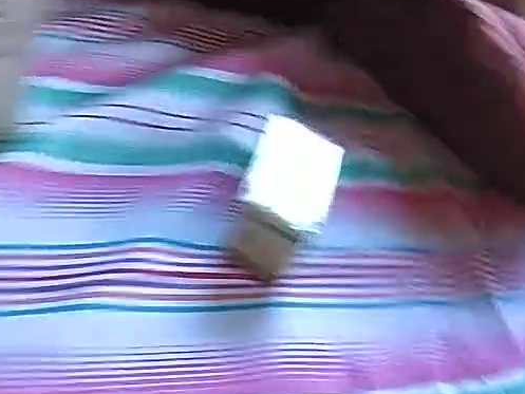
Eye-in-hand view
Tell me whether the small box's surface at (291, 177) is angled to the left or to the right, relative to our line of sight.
right

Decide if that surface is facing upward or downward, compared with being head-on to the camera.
up

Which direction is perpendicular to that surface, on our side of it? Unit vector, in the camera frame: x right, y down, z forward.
x=0.40, y=-0.68, z=-0.62

